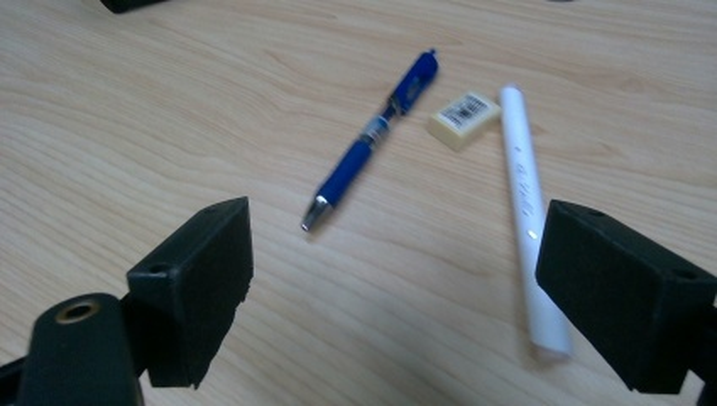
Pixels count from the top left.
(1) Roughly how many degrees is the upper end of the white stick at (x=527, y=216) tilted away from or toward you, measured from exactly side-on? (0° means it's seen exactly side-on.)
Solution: 37 degrees away from me
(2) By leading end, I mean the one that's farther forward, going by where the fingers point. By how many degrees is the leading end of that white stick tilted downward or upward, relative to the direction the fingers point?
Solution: 38 degrees upward
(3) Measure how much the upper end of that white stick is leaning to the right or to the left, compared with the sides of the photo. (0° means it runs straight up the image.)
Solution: 7 degrees to the left
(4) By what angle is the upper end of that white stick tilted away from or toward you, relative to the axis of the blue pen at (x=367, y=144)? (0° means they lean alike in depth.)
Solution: 5 degrees toward me
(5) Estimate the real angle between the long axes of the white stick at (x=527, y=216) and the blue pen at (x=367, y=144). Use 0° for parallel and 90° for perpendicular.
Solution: 21 degrees
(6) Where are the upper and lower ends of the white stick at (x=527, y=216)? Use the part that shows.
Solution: (x=511, y=84) and (x=543, y=355)
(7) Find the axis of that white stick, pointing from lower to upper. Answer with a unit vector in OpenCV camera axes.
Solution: x=0.15, y=-0.82, z=0.55
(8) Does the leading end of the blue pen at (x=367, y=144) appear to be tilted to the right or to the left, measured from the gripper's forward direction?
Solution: to the right
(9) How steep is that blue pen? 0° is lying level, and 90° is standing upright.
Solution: 0 degrees
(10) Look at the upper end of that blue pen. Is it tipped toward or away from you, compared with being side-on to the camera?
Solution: away from me
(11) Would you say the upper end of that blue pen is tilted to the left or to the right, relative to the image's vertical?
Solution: to the right
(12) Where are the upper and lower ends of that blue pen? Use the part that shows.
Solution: (x=436, y=52) and (x=302, y=229)
